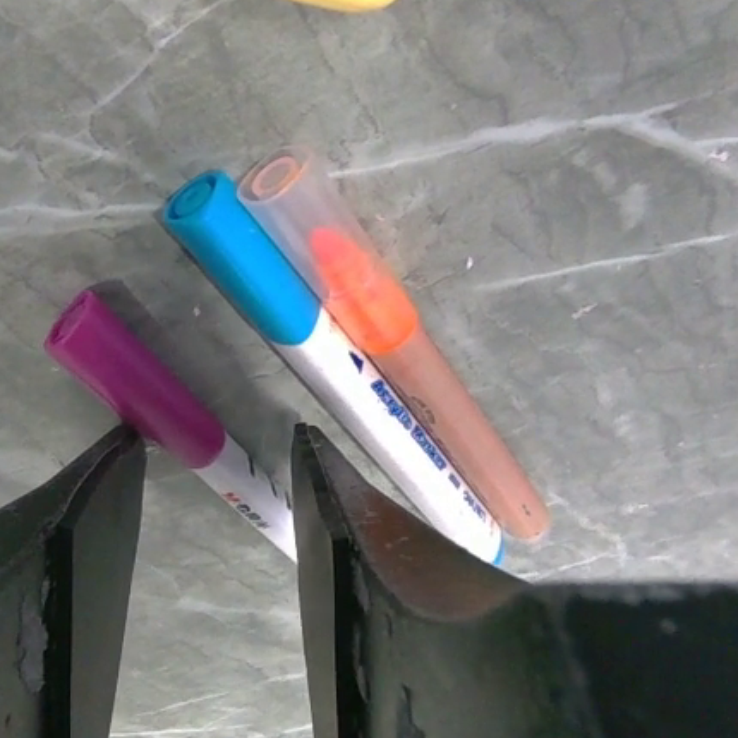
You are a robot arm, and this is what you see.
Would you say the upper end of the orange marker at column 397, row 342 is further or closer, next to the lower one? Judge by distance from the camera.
Closer.
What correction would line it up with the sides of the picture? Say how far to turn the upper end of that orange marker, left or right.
Turn it 36 degrees right.
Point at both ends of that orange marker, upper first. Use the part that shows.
column 263, row 159 and column 539, row 537
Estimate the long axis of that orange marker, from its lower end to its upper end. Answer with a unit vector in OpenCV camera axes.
[-0.45, -0.58, -0.68]
